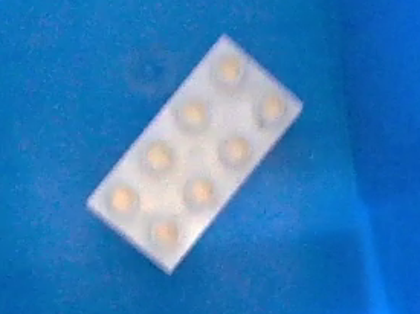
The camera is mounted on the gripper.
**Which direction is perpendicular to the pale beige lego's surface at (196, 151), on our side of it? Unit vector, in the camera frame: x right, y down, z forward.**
(0.07, -0.15, -0.99)

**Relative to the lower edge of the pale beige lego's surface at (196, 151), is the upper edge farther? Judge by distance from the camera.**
Yes

